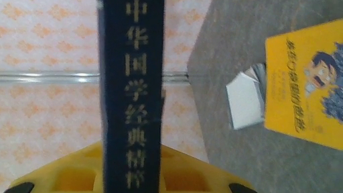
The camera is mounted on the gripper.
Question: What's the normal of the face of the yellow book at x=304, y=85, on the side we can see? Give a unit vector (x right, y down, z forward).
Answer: [-0.96, -0.02, -0.27]

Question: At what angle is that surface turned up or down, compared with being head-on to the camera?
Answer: up by 1 degree

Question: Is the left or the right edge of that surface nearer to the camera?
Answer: right

